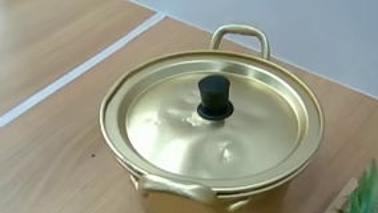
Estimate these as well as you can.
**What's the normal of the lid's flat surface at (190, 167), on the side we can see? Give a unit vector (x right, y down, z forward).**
(0.00, -0.81, -0.58)

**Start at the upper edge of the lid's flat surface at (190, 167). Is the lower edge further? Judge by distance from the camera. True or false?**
false

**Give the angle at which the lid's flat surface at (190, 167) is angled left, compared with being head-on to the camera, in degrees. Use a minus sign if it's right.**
0

